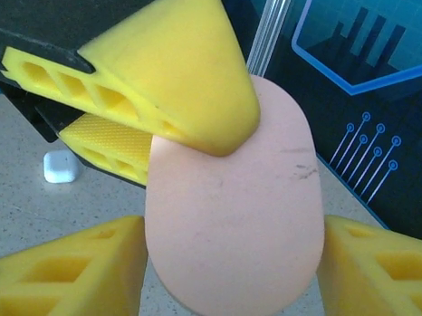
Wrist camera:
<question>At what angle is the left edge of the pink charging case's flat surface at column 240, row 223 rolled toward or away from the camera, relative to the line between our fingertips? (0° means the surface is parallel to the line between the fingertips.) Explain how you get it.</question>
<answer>Normal (right, down, forward): (0.04, -0.24, -0.97)
Line between the fingertips: (1.00, -0.01, -0.05)
Result: toward by 5°</answer>
